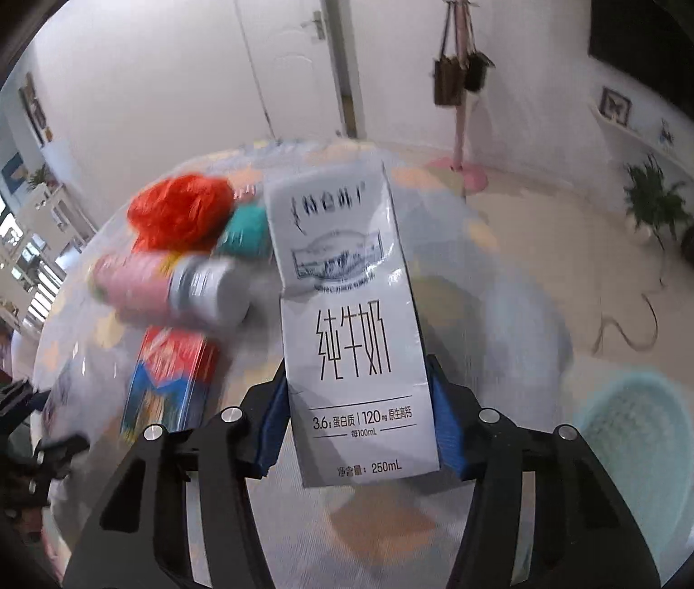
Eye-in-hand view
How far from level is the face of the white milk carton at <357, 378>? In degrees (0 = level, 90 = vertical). 12°
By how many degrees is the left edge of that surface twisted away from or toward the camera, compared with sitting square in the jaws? away by 4°
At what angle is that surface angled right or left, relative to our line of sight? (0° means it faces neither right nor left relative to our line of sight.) left by 5°
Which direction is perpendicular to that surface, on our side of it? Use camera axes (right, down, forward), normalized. (-0.12, -0.34, -0.93)
